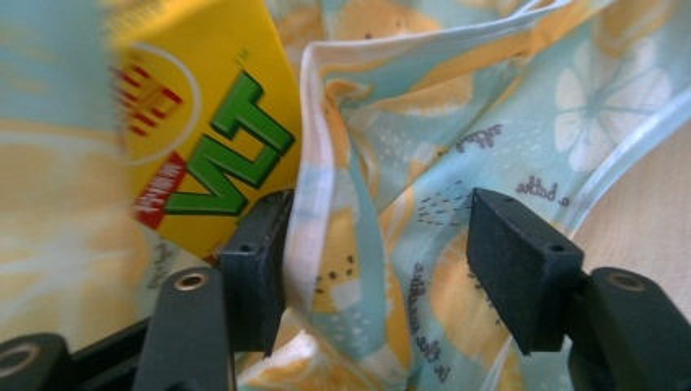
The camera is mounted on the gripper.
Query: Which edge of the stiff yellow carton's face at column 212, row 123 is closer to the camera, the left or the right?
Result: Left.
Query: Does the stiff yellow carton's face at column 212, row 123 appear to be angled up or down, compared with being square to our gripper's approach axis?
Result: Down.
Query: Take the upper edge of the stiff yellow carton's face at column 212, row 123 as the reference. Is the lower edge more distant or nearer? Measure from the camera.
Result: More distant.
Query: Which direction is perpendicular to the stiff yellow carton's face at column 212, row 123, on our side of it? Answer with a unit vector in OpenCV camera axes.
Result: (0.50, 0.62, -0.60)
